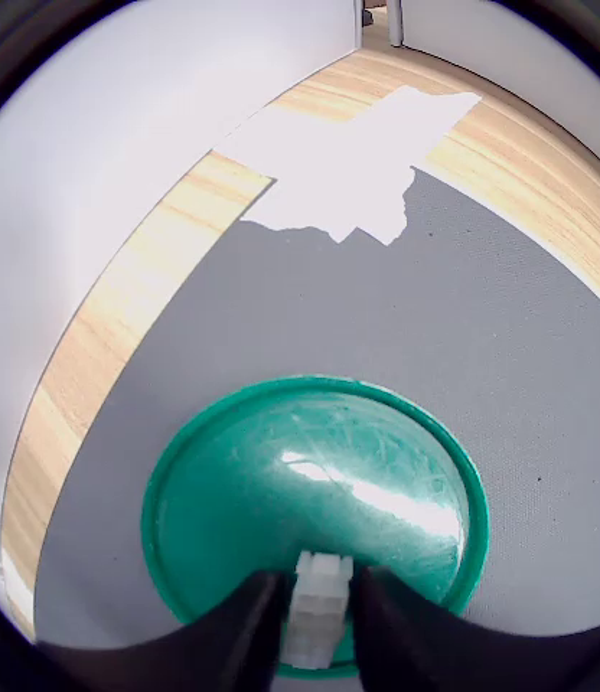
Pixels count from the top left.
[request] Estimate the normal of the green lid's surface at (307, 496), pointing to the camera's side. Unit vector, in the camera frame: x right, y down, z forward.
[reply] x=-0.12, y=-0.25, z=-0.96
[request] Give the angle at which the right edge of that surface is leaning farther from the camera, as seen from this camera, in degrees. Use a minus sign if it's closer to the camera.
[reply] -6
